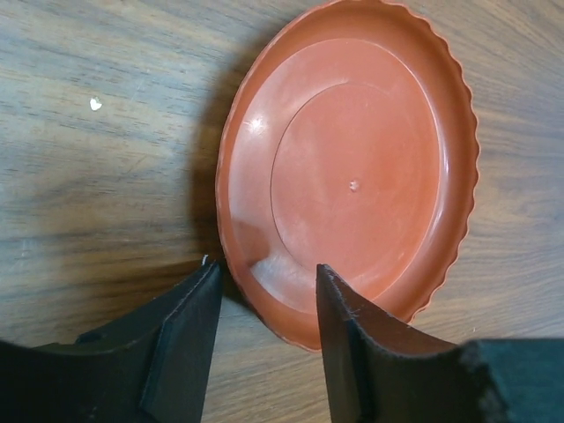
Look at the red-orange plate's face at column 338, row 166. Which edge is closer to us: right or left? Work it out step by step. Normal (right, down, forward): x=0.49, y=0.16, z=-0.86
Result: Left
